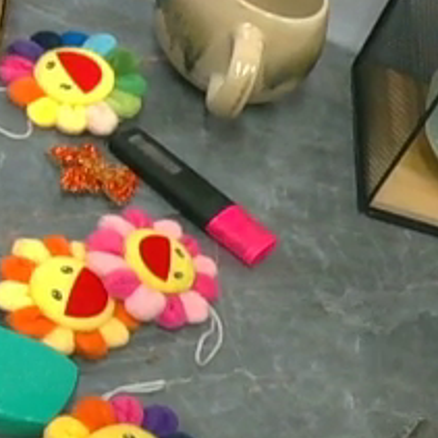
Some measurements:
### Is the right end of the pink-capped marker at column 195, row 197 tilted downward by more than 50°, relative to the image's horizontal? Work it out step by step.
Ends: right column 267, row 256; left column 116, row 132
Result: no

